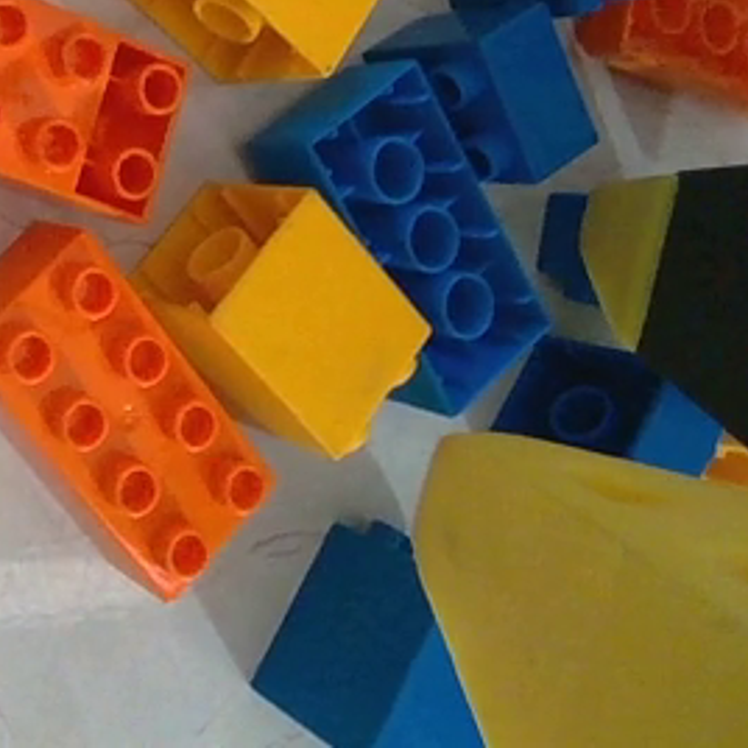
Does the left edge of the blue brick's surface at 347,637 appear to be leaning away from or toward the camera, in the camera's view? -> away
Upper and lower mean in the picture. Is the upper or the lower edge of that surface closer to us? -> the lower edge
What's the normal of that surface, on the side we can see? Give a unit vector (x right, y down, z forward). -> x=-0.58, y=-0.48, z=-0.66
